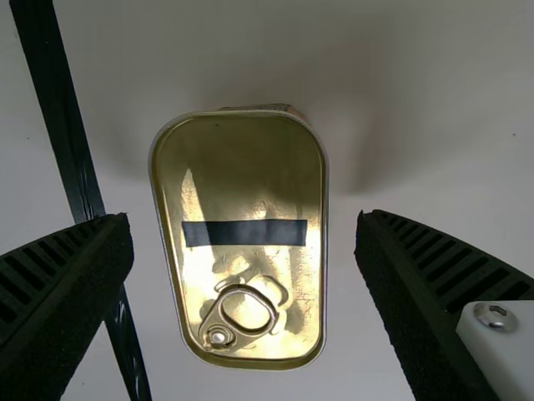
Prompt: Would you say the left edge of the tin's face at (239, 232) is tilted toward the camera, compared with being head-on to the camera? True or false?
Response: false

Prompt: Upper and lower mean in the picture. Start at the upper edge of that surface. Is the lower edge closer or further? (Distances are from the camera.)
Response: further

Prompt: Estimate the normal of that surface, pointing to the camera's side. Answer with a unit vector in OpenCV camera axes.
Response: x=-0.10, y=0.36, z=-0.93

